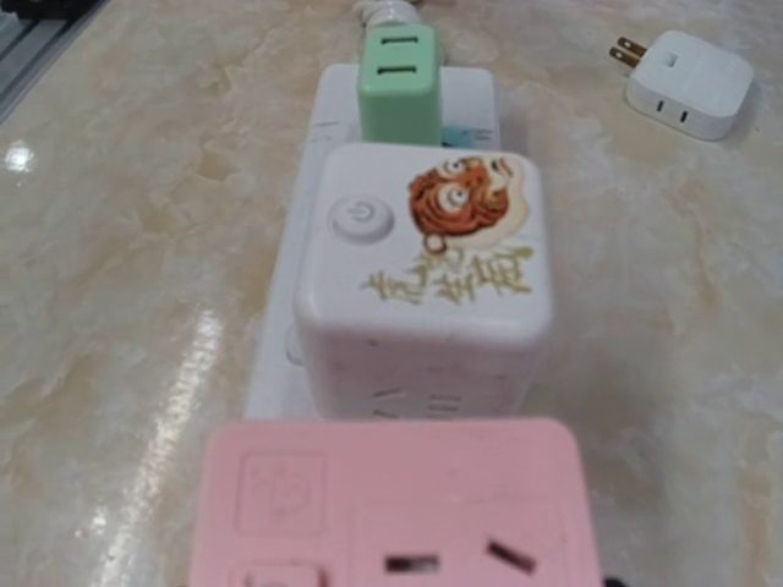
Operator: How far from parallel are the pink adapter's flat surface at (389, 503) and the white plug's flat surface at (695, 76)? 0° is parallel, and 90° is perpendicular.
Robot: 8 deg
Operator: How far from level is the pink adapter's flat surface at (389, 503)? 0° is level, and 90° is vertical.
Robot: 6 deg
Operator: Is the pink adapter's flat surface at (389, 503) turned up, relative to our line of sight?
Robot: yes
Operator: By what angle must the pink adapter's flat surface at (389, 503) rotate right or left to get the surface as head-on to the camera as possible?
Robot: turn it left by 3 deg
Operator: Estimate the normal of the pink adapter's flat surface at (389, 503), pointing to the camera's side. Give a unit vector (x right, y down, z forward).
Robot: (0.06, -0.62, -0.78)
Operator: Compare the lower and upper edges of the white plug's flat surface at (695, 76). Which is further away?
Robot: the upper edge
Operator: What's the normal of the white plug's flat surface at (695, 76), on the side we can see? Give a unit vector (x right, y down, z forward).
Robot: (-0.04, -0.55, -0.83)
